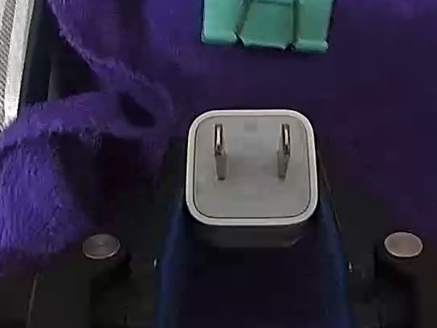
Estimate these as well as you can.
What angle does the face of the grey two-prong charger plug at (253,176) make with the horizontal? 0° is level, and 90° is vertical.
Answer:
10 deg
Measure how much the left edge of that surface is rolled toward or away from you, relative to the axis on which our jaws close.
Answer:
toward by 1 deg
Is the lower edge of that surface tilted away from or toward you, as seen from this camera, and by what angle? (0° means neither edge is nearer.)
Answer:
toward by 18 deg
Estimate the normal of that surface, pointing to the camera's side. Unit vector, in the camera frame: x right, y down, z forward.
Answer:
x=-0.01, y=-0.33, z=-0.95
